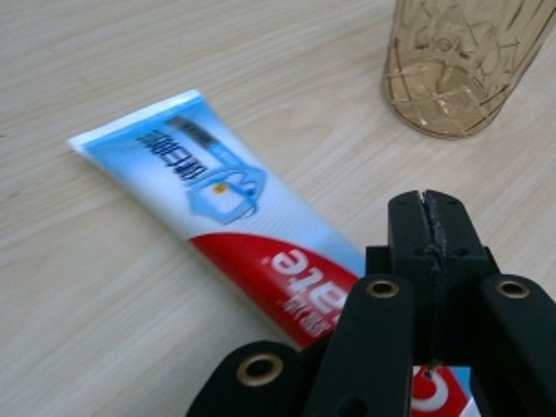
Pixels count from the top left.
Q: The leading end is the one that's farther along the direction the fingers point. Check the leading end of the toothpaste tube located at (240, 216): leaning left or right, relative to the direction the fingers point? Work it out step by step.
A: Ends: left (119, 101); right (344, 314)
Axis, right to left (right, down, forward): [-0.62, -0.57, 0.54]
Fingers: [0.25, -0.33, 0.91]
Result: Left.
